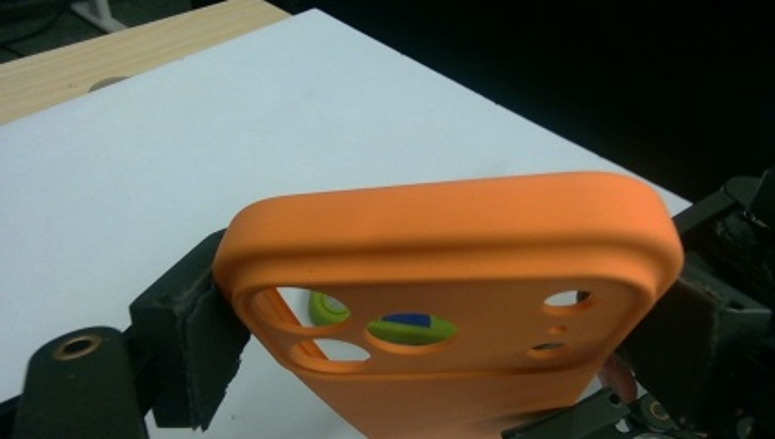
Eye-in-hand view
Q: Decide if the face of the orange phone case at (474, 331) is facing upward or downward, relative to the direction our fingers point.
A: Downward.
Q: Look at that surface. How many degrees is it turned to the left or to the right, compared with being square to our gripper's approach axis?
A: To the left by 4 degrees.
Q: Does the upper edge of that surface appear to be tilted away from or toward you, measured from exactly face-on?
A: Toward me.
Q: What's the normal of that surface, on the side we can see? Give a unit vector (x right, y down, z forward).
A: [-0.06, 0.75, -0.66]
